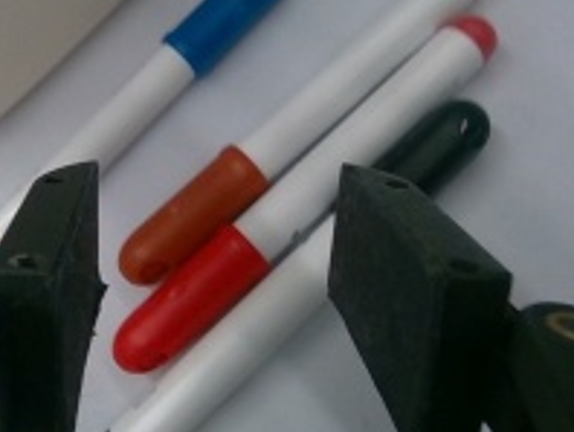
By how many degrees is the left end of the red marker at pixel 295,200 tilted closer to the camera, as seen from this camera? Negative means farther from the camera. 12
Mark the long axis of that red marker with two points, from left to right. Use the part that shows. 121,365 and 483,20
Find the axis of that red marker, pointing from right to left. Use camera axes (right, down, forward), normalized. (-0.71, 0.69, -0.15)
